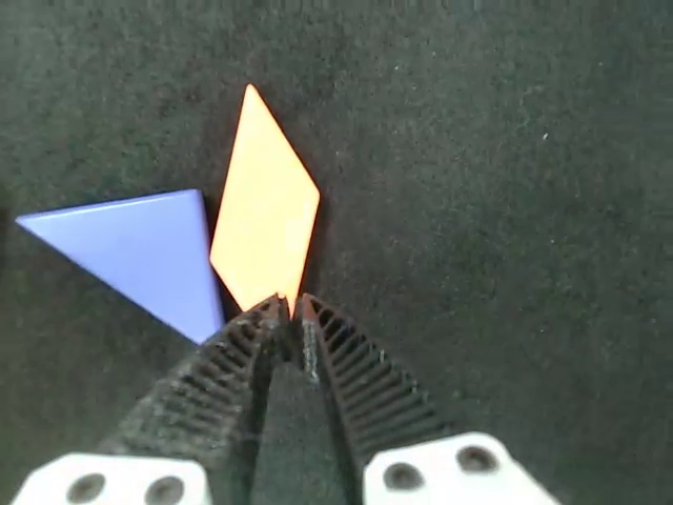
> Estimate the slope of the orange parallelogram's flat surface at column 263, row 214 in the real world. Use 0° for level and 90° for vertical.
8 degrees.
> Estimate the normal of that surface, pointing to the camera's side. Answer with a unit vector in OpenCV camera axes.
[-0.05, 0.06, -1.00]
